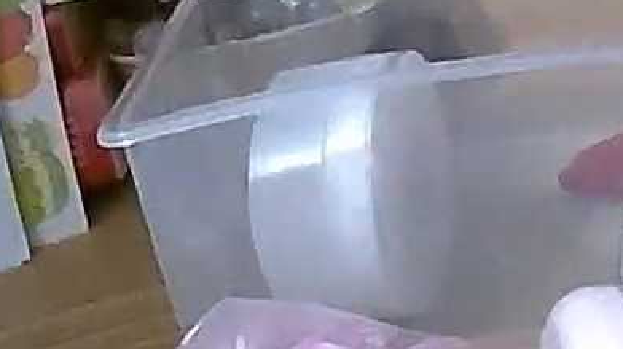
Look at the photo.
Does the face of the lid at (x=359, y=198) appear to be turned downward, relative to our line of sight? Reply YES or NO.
YES

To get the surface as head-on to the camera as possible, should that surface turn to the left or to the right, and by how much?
turn it 5° left

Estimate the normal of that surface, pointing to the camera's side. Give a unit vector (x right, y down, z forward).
(0.03, 0.42, -0.91)

